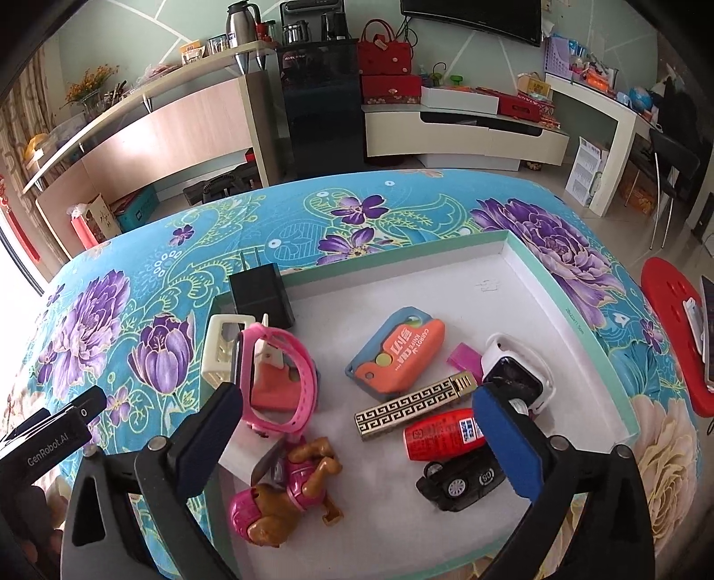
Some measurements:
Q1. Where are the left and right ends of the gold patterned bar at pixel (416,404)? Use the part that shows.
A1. (357,428) and (474,377)

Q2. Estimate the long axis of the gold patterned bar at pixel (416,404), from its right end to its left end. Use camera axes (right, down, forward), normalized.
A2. [-0.94, 0.31, -0.16]

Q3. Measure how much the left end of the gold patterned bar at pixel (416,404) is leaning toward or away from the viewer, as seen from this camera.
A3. 13 deg toward the viewer

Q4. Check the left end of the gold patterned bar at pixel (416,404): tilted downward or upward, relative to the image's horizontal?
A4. Downward

